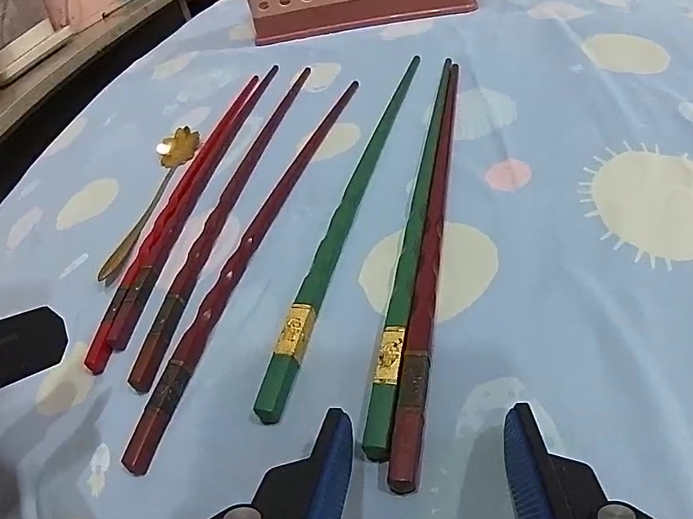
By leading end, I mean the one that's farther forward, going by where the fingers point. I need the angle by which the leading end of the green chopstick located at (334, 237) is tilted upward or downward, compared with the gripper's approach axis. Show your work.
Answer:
Ends: upper (418, 56); lower (261, 422)
Axis, lower to upper (right, down, forward): [0.27, -0.70, 0.67]
Fingers: [0.16, -0.18, 0.97]
Result: Up by 34 degrees.
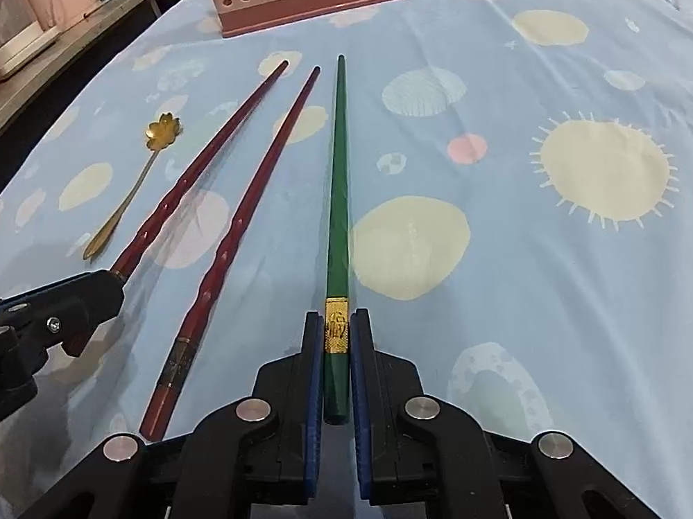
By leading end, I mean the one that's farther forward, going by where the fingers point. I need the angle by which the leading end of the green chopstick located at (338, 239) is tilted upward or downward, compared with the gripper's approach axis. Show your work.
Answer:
Ends: upper (341, 55); lower (336, 423)
Axis, lower to upper (right, down, forward): [0.00, -0.74, 0.67]
Fingers: [-0.02, -0.34, 0.94]
Result: Up by 28 degrees.
